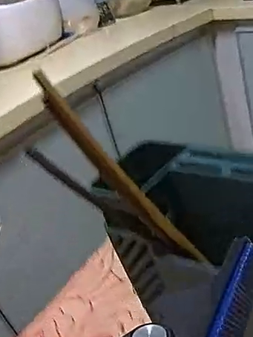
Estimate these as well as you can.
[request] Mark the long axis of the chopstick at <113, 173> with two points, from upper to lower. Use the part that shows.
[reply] <30, 74> and <204, 265>
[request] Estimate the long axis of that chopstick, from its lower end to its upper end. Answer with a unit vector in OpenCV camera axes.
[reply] (-0.63, -0.67, -0.40)
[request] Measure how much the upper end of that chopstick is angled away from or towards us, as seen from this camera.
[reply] Towards us by 25 deg
